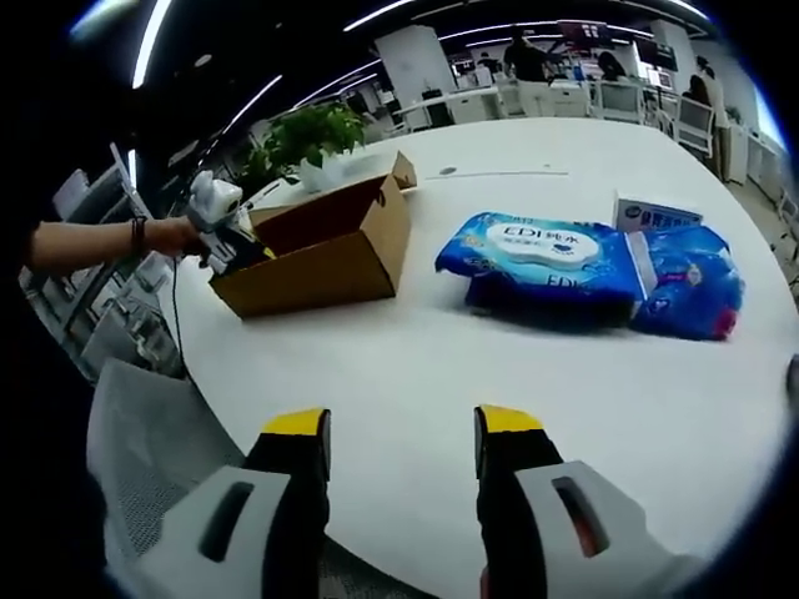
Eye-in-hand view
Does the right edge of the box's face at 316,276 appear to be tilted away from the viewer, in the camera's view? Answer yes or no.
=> No
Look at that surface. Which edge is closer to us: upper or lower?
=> Upper
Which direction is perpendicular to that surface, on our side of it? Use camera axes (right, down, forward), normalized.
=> (-0.15, 0.72, -0.68)
